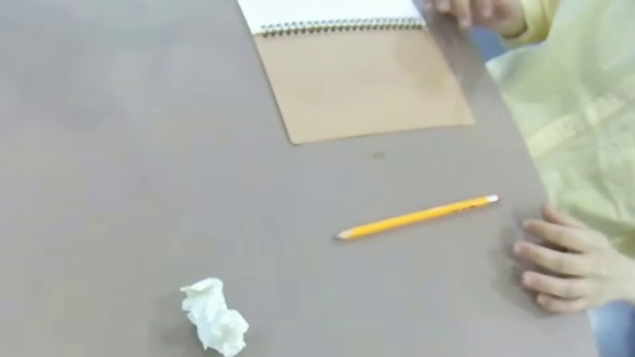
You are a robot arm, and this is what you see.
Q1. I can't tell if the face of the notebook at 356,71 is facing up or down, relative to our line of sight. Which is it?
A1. up

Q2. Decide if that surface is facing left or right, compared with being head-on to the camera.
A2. right

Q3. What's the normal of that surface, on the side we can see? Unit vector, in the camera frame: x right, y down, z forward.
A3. x=0.23, y=-0.43, z=-0.87

